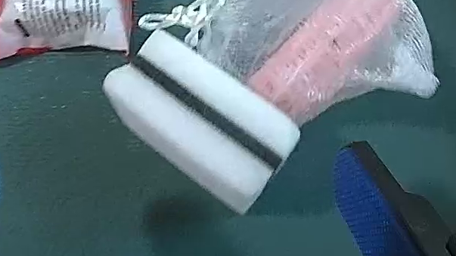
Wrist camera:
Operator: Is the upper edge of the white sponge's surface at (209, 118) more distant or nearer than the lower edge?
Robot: More distant.
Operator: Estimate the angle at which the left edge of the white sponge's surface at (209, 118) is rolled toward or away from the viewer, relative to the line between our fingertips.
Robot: 4 degrees away from the viewer.
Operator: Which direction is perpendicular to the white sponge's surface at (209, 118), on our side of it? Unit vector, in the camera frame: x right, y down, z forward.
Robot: x=0.05, y=-0.33, z=-0.94
